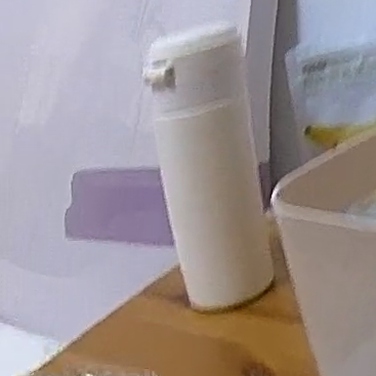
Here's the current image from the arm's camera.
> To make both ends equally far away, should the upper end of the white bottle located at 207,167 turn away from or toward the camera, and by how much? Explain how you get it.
Ends: upper 189,29; lower 235,305
Axis, lower to upper (right, down, forward): (-0.23, -0.93, -0.29)
Result: turn it away from the camera by 16 degrees
